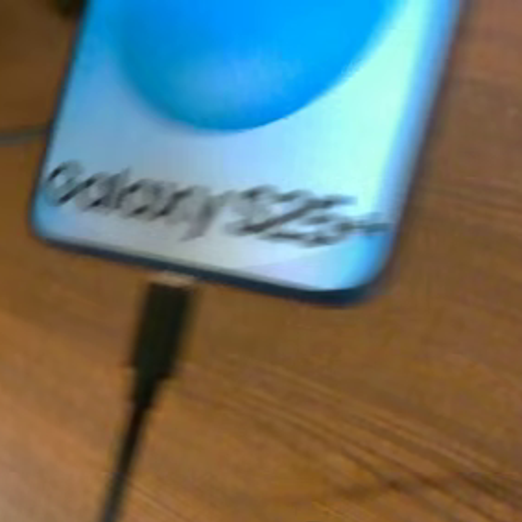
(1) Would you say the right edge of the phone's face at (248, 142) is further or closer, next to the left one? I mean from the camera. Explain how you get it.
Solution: Normal (right, down, forward): x=-0.24, y=-0.22, z=-0.94
Result: Closer.
